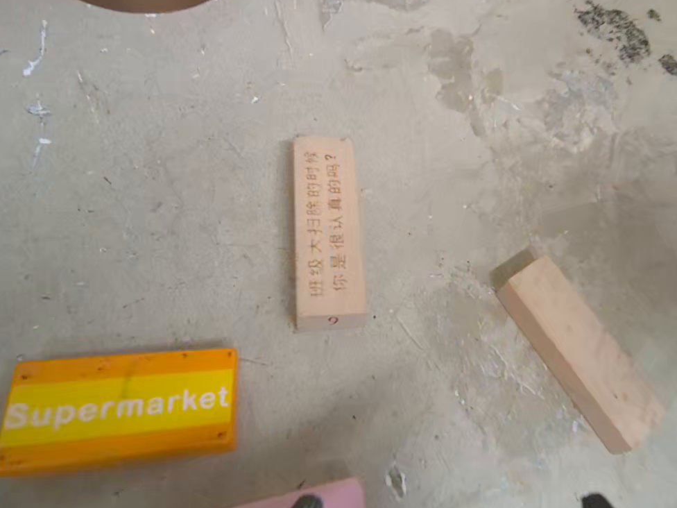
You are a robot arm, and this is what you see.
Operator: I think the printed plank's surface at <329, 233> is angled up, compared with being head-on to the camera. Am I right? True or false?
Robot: true
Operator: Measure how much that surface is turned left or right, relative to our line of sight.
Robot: 3° right
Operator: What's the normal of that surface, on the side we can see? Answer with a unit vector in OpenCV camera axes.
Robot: [0.06, -0.47, -0.88]
